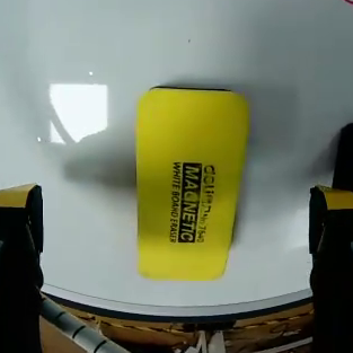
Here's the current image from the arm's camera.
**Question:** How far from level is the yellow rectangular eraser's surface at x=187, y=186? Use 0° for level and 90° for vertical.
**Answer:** 1 deg

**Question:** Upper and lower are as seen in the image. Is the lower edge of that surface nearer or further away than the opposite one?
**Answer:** further away

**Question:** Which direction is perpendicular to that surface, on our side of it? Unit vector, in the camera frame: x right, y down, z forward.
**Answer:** (-0.02, 0.38, -0.93)

